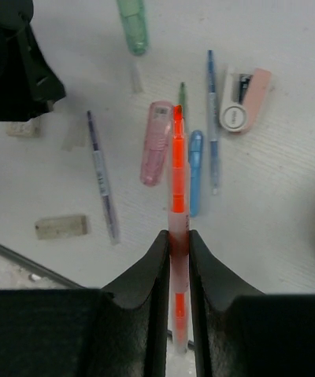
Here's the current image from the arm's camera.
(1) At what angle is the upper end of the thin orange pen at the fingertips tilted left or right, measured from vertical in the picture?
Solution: 0 degrees
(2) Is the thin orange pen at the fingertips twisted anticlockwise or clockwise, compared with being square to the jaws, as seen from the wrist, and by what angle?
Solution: 0 degrees
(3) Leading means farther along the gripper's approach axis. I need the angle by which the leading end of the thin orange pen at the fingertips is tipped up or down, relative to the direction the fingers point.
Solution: up by 59 degrees
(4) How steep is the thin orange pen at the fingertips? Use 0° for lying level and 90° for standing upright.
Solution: 19 degrees
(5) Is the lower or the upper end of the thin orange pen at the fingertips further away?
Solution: lower
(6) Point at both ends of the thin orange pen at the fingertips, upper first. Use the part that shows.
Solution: <178, 105> and <179, 352>
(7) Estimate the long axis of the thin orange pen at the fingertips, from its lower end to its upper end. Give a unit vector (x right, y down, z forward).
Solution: (-0.03, -0.95, -0.32)
